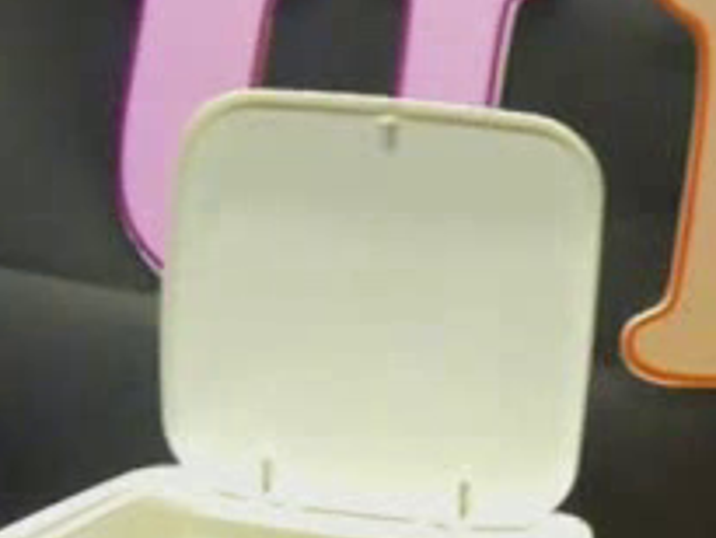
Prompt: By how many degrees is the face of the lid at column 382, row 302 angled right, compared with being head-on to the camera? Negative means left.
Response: -7

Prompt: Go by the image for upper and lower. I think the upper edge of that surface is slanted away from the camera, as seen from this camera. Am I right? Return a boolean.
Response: false

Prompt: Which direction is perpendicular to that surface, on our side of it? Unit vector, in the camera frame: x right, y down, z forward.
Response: x=-0.14, y=0.12, z=-0.98

